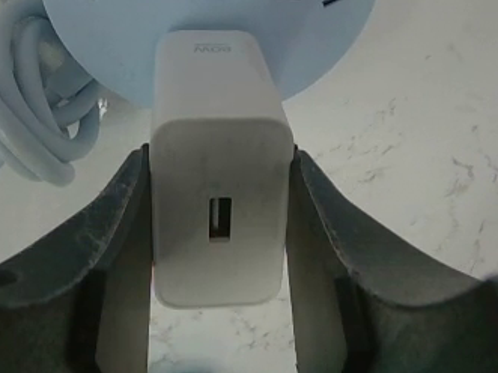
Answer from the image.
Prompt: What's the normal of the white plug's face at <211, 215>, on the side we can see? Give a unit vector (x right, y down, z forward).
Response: (0.13, 0.43, -0.89)

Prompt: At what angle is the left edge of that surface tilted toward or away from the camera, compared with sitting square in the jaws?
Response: toward by 5 degrees

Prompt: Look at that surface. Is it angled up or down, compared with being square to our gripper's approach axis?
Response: up

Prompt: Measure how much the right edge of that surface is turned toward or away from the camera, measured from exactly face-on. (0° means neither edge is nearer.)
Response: away by 4 degrees

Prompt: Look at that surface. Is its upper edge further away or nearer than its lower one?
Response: nearer

